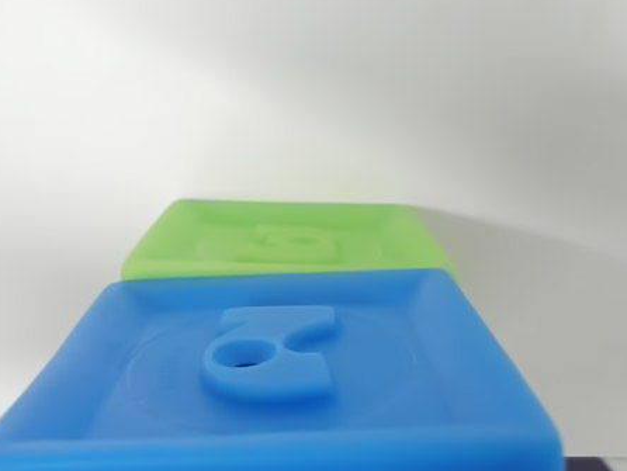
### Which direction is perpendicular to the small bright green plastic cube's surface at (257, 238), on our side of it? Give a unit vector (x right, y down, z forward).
x=0.08, y=-0.96, z=-0.27

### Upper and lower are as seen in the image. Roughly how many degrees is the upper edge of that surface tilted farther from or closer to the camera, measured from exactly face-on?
farther by 74°

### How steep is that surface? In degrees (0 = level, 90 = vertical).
86°

